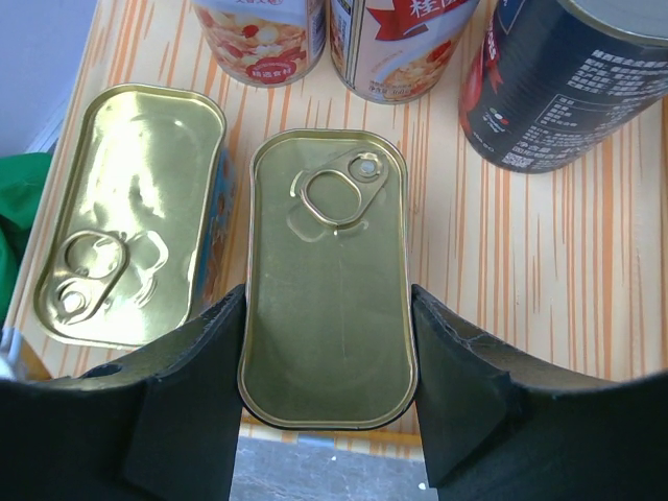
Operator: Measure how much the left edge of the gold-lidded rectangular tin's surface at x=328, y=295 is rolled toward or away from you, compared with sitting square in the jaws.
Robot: 1 degree toward.
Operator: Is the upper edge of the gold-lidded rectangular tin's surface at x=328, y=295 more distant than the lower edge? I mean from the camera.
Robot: Yes.
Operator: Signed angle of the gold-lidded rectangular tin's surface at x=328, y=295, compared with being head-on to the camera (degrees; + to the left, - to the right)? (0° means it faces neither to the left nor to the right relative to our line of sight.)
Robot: 0
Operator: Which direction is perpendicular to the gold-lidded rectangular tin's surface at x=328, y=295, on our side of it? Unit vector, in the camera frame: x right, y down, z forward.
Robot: x=0.02, y=-0.36, z=-0.93
